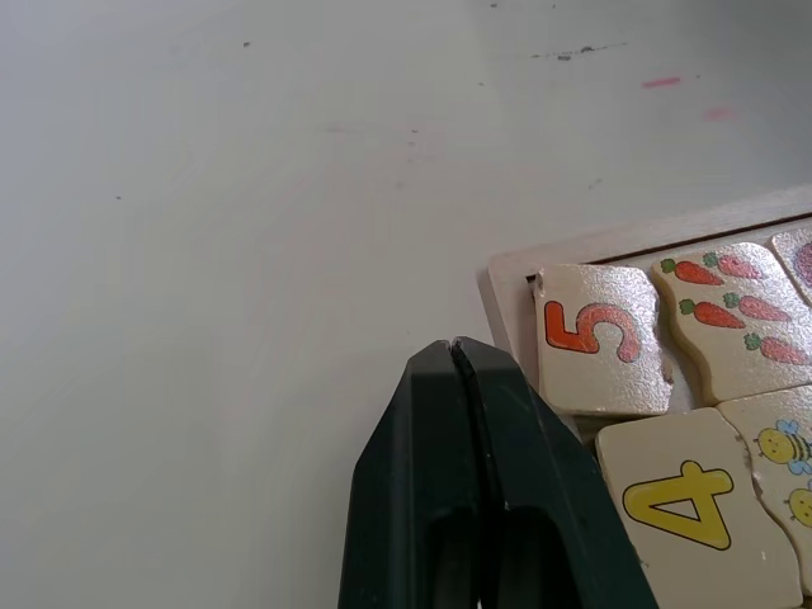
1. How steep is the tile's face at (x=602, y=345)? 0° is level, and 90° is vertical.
2 deg.
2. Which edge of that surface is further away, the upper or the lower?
Upper.
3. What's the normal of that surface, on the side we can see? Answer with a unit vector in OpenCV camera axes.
x=-0.13, y=-0.50, z=-0.86
